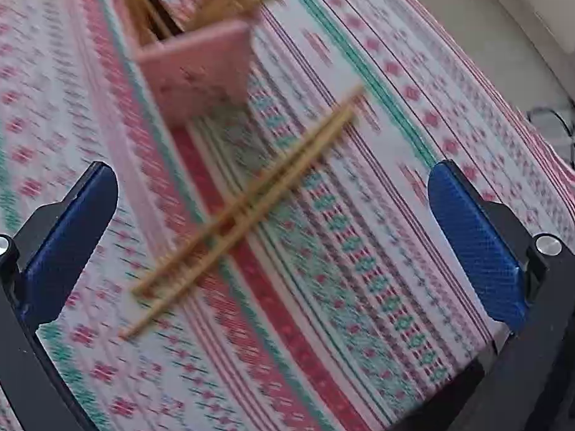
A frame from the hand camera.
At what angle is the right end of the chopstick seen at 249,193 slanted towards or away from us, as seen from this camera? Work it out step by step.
Ends: right 361,85; left 132,293
Axis, left to right (right, down, forward): [0.69, -0.69, 0.22]
Result: Away by 13°
